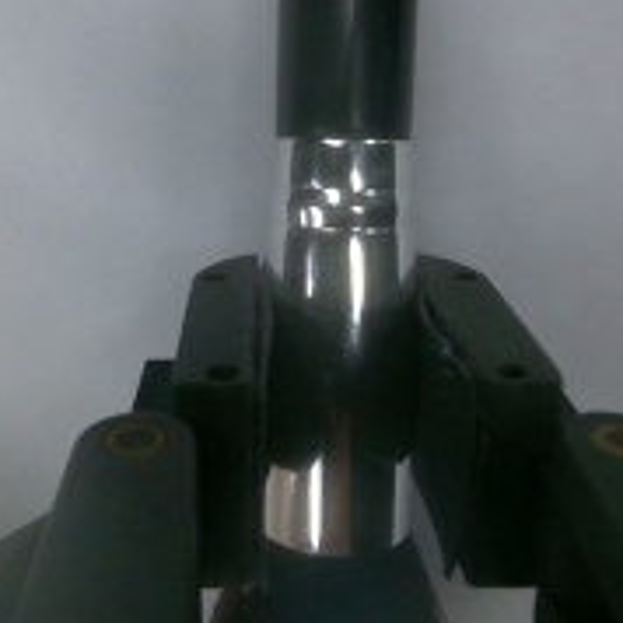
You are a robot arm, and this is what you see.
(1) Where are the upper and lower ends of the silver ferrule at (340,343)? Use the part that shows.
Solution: (335,141) and (345,555)
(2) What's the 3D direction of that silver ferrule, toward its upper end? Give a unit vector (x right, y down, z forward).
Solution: x=-0.03, y=-0.97, z=-0.22
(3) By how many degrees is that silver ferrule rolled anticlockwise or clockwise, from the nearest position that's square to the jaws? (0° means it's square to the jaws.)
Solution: anticlockwise by 3°
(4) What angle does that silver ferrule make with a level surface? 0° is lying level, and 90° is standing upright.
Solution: 2°
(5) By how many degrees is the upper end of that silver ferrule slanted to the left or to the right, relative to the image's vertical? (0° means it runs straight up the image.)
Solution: left by 1°
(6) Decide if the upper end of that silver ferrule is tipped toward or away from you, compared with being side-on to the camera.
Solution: toward
